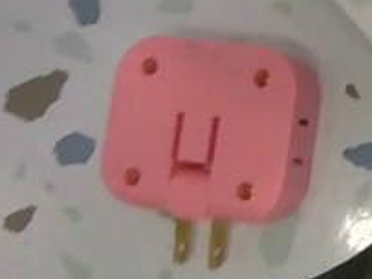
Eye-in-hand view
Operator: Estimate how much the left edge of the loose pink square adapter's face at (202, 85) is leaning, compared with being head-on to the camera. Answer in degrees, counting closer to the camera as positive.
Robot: -36
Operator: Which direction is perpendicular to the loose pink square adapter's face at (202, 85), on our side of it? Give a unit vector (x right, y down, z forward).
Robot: x=-0.60, y=-0.06, z=-0.80
